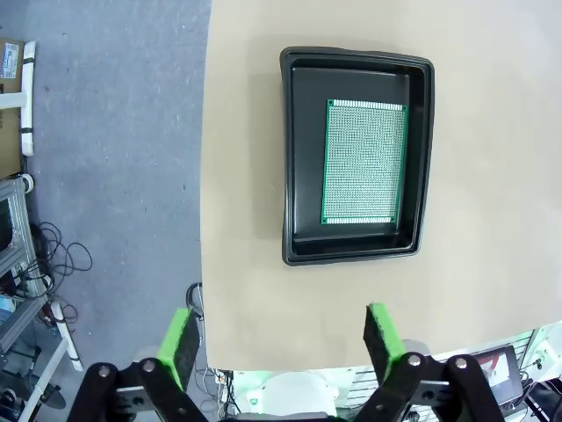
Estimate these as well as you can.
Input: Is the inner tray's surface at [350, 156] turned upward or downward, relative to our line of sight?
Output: down
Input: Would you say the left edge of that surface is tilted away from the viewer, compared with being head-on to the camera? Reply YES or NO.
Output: NO
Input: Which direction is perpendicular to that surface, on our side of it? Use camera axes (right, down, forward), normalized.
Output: [0.09, 0.34, -0.94]
